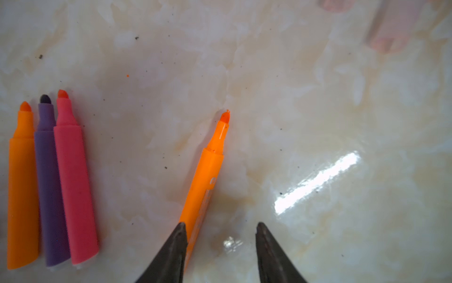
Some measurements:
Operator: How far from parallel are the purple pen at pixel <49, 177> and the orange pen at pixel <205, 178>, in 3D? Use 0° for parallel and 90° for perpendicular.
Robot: 24°.
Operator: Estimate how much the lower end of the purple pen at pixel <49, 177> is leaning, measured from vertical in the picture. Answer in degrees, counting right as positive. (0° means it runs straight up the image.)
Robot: 5
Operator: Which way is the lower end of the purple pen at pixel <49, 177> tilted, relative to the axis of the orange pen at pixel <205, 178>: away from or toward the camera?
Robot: Toward the camera.
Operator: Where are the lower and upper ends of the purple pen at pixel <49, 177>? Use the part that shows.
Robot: <56, 265> and <42, 94>
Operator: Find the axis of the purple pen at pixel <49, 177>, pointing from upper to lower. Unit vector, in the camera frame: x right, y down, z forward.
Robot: (0.10, 1.00, -0.01)
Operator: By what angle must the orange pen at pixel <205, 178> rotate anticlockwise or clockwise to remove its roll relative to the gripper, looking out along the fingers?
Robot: Turn it anticlockwise by 19°.
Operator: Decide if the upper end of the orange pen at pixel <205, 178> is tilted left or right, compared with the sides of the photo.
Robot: Right.
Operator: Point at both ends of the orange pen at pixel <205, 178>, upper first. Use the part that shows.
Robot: <226, 109> and <180, 264>
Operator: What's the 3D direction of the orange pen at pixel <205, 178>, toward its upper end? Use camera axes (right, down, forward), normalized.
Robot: (0.31, -0.95, -0.04)
